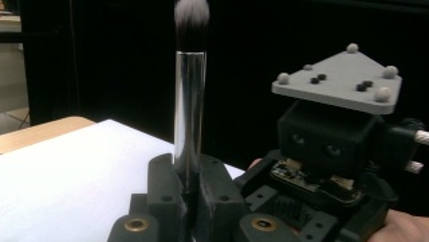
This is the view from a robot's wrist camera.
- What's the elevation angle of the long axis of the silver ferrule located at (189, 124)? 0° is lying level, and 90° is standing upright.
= 76 degrees
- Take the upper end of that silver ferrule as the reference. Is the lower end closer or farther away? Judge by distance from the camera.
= farther away
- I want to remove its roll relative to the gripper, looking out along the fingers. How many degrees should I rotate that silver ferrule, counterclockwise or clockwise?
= turn it 1 degree CCW
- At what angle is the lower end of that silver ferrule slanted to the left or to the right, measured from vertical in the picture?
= 3 degrees left
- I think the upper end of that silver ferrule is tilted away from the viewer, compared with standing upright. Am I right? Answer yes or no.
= yes
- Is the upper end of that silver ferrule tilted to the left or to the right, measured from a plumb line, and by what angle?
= 12 degrees left
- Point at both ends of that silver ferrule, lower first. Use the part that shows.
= (185, 192) and (193, 51)
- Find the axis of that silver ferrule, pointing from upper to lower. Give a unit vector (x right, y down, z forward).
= (-0.07, 0.98, 0.18)
